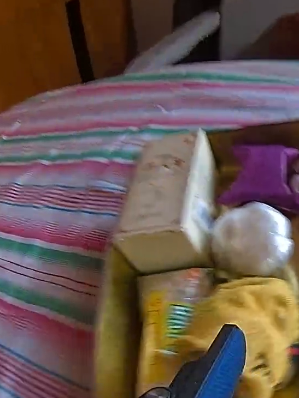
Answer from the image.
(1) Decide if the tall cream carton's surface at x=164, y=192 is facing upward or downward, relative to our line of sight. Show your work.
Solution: Normal (right, down, forward): x=-0.40, y=-0.66, z=-0.63
Result: upward
